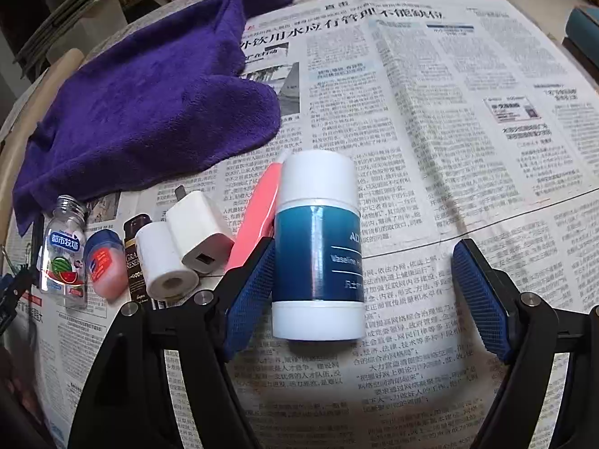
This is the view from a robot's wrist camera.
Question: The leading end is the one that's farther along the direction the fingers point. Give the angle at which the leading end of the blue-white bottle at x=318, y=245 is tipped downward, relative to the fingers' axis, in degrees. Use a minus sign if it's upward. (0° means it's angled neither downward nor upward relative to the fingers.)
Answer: -47

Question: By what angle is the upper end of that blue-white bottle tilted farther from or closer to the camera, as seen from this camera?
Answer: Farther from the camera by 15 degrees.

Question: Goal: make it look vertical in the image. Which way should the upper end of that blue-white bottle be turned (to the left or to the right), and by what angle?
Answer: Turn it to the right by 2 degrees.

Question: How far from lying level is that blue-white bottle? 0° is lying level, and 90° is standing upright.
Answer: 4 degrees.

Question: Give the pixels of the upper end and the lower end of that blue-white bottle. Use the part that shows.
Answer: x=318, y=150 and x=323, y=340

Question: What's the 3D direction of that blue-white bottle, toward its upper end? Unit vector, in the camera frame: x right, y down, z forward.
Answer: x=0.02, y=-0.95, z=0.30

